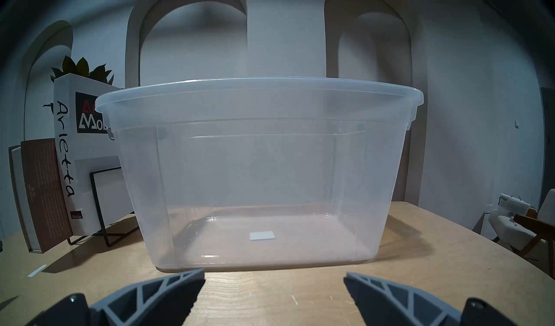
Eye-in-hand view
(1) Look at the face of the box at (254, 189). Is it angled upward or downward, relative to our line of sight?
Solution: Down.
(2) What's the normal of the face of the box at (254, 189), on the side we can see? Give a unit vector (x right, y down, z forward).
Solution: [0.09, 0.14, -0.99]
